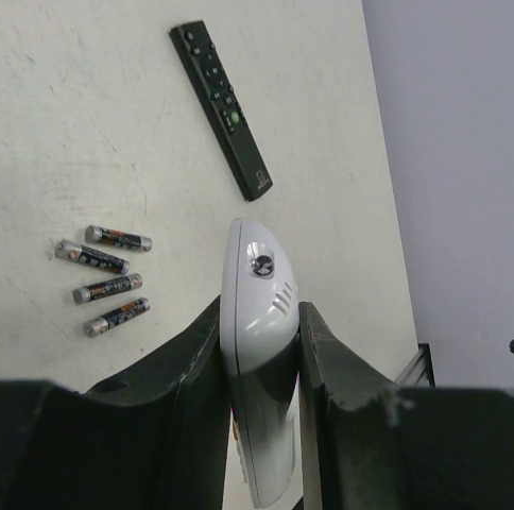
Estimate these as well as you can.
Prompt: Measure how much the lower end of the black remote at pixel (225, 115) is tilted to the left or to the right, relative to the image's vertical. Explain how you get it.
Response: Ends: lower (260, 197); upper (186, 22)
Result: to the right by 23°

